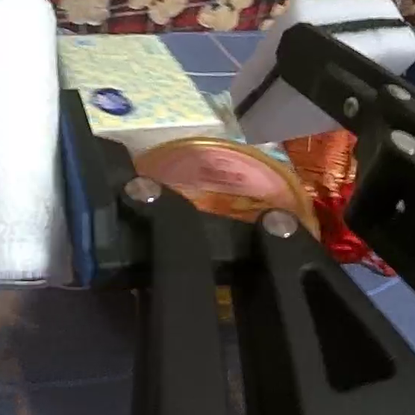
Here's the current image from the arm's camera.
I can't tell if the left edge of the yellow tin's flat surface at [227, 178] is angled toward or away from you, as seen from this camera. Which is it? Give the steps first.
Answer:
Normal (right, down, forward): [0.29, -0.71, -0.64]
Result: toward me
